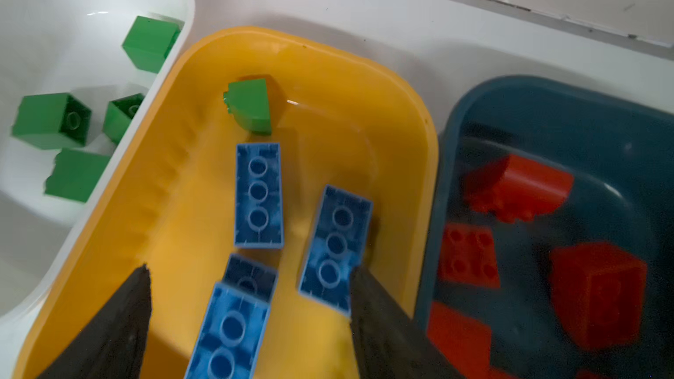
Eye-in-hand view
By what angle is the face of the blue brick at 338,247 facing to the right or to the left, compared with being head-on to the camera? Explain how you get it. Normal (right, down, forward): (0.11, -0.21, -0.97)
Result: 7 degrees right
